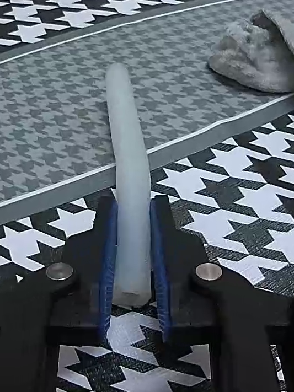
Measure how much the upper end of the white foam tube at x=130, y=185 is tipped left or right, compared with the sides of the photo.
left by 5 deg
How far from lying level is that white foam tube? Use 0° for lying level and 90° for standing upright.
2 deg
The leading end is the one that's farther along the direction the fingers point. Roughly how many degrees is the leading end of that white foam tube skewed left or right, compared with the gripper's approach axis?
left by 5 deg
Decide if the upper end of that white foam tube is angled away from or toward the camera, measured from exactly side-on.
away
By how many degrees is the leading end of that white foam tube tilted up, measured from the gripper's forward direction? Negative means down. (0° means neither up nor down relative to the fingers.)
29
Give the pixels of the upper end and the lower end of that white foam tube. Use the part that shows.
x=119, y=63 and x=141, y=306
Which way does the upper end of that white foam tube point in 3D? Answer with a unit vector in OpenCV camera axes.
x=-0.10, y=-0.84, z=0.53
